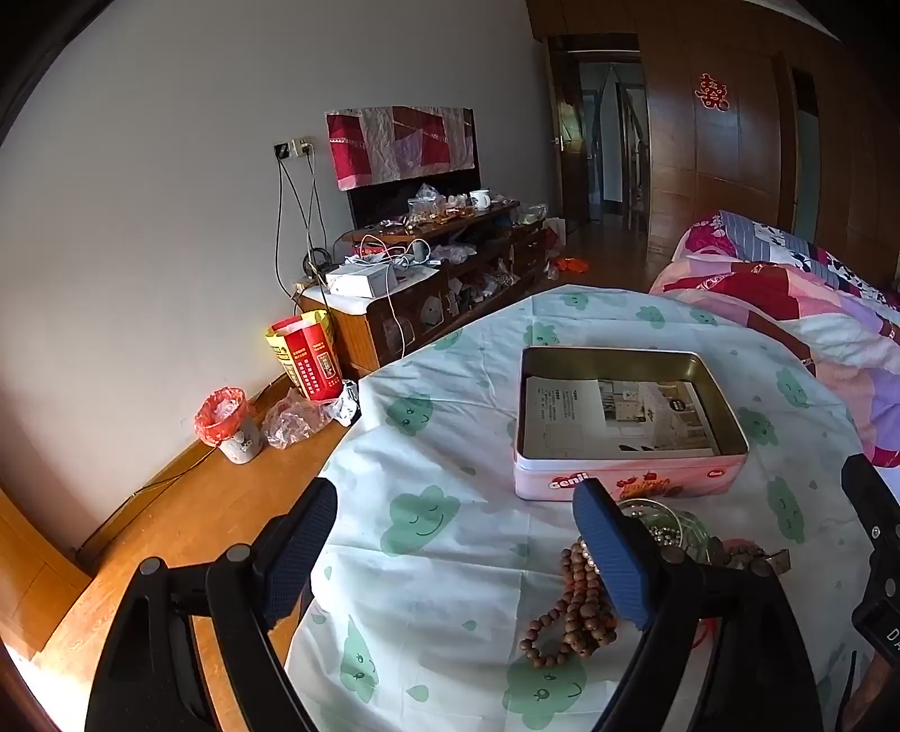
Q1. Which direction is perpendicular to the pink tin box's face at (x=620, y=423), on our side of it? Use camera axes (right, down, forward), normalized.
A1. [-0.13, -0.82, -0.56]

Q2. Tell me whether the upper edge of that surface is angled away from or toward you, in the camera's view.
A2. Away

